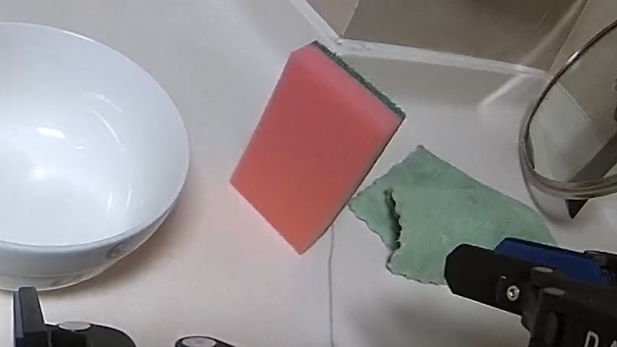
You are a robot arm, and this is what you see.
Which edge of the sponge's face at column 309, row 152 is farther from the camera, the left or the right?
left

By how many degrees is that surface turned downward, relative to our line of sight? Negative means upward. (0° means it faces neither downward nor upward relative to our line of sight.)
24

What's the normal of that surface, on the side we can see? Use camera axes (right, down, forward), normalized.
[-0.53, 0.37, -0.77]

